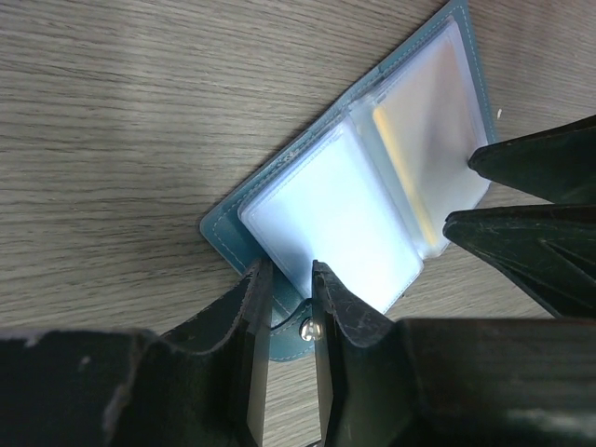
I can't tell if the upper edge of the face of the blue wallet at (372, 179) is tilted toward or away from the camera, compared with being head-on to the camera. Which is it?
Toward
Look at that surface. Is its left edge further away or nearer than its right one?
Nearer
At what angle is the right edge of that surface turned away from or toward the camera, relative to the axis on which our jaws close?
Away by 30°
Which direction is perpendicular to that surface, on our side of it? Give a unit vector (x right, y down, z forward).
x=0.50, y=0.24, z=-0.83
